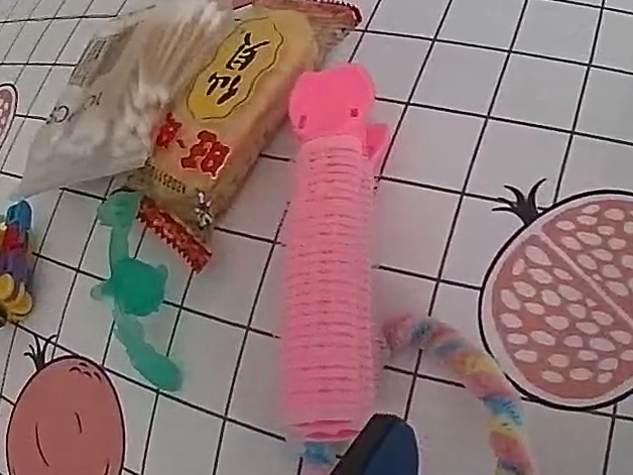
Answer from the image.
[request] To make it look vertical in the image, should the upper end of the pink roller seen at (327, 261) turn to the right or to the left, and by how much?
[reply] Turn it to the left by 1°.
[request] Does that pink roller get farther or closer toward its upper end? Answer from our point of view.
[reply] Farther.
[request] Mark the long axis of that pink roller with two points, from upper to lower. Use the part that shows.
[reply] (342, 64) and (332, 459)
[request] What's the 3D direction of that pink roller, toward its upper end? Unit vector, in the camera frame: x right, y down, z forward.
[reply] (0.04, -0.86, 0.51)
